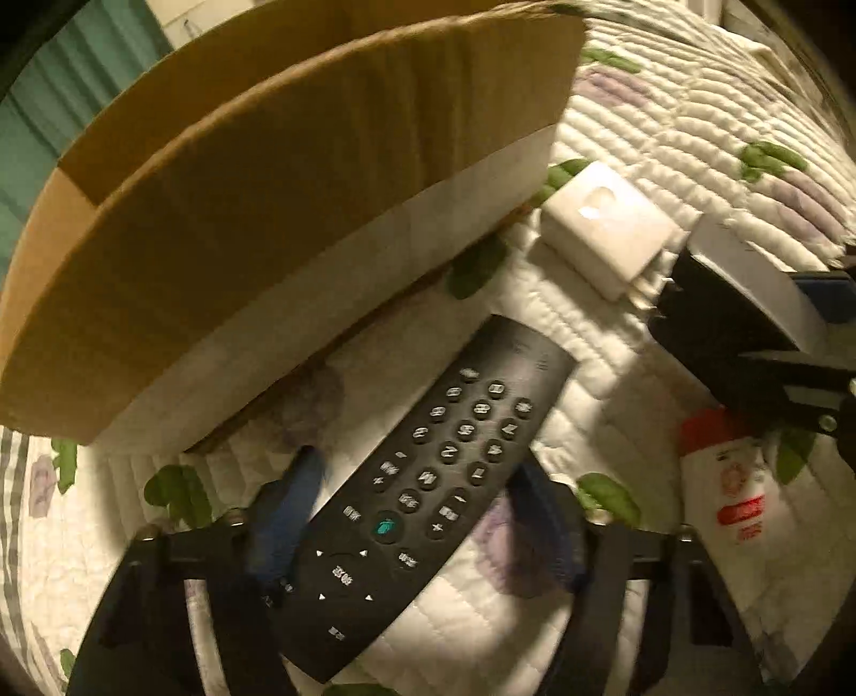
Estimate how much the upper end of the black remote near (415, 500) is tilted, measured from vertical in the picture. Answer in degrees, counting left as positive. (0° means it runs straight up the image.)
-36

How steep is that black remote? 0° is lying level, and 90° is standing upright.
11 deg.

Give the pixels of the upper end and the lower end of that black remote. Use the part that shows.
(529, 325) and (284, 658)

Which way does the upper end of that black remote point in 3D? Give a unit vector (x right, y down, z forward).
[0.56, -0.70, 0.45]

